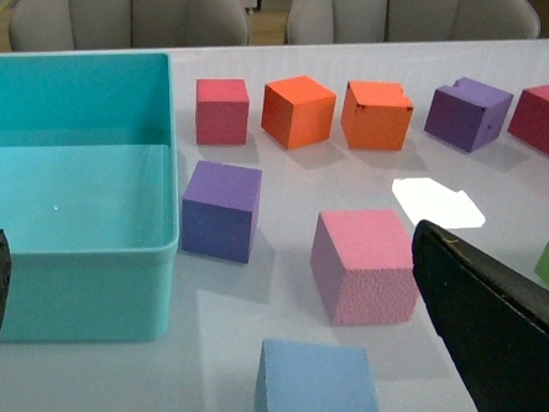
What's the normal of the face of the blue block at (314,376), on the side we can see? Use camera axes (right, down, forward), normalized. (0.11, -0.78, -0.61)
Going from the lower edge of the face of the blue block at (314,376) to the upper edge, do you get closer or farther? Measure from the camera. Farther
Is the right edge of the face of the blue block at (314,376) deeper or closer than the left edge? Deeper
